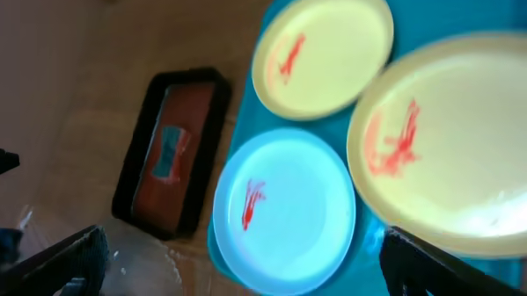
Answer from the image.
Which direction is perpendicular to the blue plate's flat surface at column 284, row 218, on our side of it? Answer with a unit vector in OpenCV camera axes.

[-0.55, -0.25, -0.80]

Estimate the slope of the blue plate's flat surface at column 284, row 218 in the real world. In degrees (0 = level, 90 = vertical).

1 deg

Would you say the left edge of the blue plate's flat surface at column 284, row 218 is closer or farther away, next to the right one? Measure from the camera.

farther away

